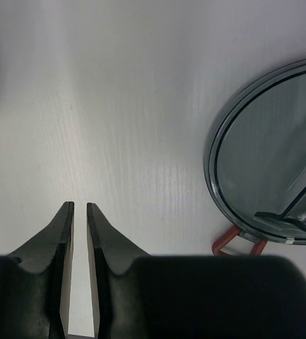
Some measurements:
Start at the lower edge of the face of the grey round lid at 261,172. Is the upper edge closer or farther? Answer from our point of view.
closer
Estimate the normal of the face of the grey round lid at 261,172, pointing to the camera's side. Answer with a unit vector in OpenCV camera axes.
x=0.03, y=0.28, z=-0.96
